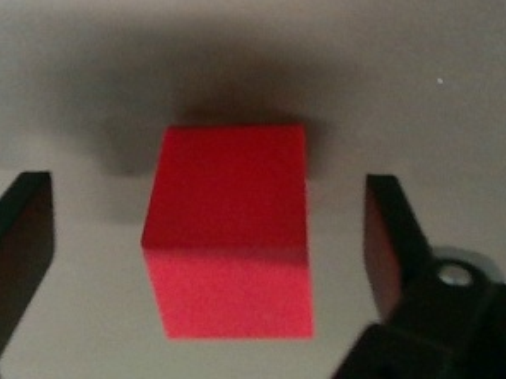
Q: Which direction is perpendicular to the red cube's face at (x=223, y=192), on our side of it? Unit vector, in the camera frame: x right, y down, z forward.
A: [-0.06, -0.66, -0.75]
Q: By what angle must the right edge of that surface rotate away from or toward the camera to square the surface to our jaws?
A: turn it away from the camera by 3 deg
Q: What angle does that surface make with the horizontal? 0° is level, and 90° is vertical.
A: 89 deg
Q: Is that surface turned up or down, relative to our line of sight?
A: up
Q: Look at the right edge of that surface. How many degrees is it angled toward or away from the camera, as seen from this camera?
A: toward the camera by 7 deg
